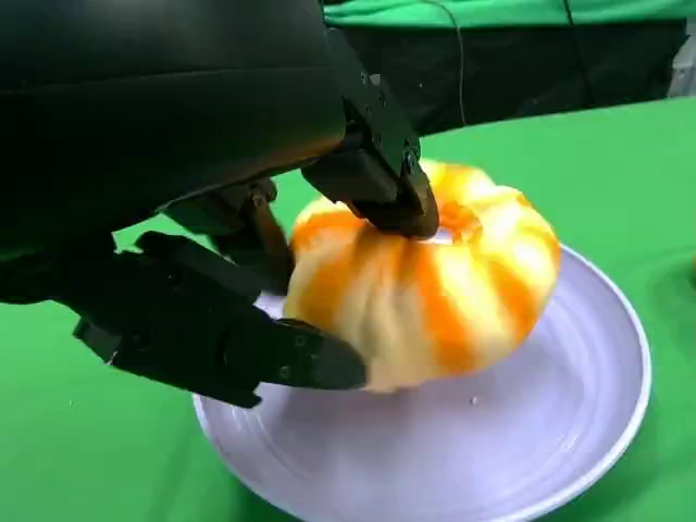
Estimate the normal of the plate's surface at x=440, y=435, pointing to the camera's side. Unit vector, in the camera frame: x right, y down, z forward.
x=-0.13, y=-0.81, z=-0.57
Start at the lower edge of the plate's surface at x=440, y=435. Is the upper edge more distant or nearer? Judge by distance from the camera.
More distant.
